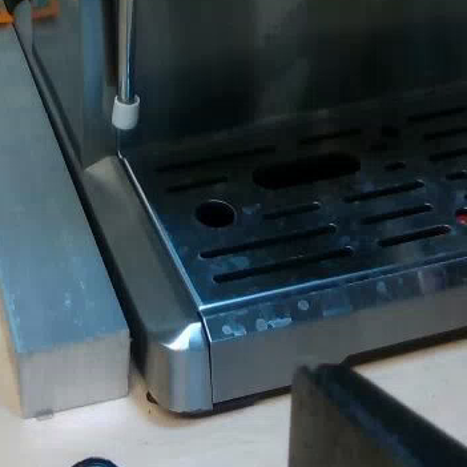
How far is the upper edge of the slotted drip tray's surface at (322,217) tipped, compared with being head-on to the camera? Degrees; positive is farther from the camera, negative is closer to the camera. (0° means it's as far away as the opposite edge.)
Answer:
48
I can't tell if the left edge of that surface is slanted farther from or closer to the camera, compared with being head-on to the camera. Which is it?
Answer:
closer
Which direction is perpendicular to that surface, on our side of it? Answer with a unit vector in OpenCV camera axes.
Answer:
(0.12, -0.71, -0.69)
